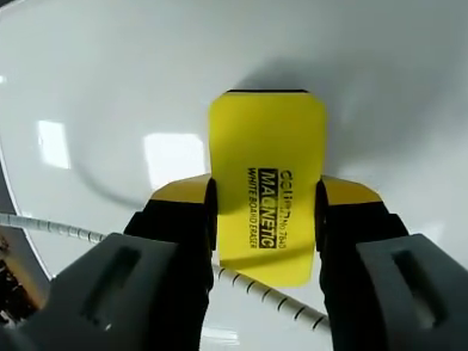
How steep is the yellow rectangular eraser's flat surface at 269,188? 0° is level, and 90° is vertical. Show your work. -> Normal (right, down, forward): (-0.17, 0.38, -0.91)
Up: (-0.20, 0.39, -0.90)
Result: 2°.
